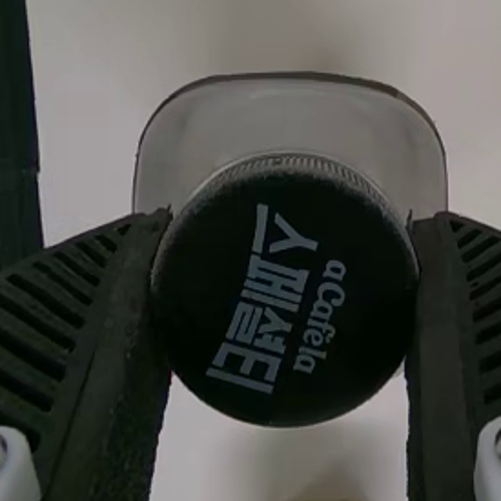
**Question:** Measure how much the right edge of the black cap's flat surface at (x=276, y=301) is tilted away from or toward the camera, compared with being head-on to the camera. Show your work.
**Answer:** Normal (right, down, forward): x=-0.13, y=0.29, z=-0.95
Result: 6° toward

